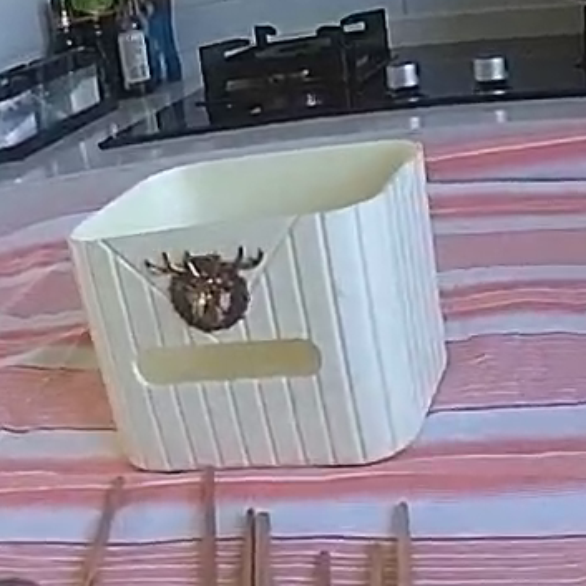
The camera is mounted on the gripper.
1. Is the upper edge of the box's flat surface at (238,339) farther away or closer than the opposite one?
Closer
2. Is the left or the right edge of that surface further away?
The left edge
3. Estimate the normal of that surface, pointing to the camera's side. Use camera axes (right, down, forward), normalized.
x=-0.31, y=0.39, z=-0.87
